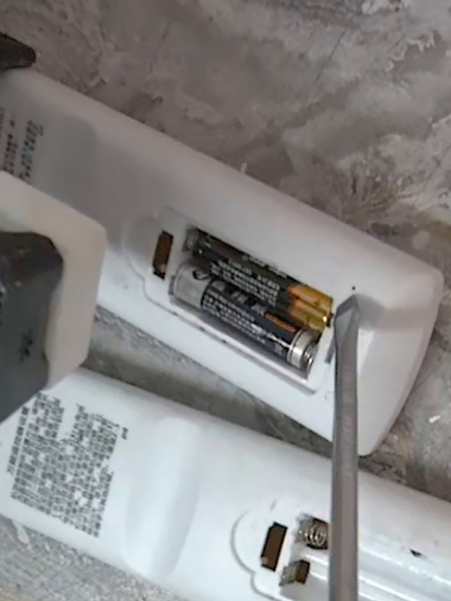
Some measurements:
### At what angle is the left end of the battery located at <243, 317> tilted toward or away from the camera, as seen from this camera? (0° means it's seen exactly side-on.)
Away from the camera by 25°.

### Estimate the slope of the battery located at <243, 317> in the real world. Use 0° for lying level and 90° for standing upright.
2°.

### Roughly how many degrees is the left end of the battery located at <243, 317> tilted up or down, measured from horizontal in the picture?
Up by 32°.

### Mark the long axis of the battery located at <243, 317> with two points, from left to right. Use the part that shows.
<170, 272> and <314, 360>

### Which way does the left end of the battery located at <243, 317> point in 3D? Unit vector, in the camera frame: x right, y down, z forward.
(-0.78, -0.43, 0.45)

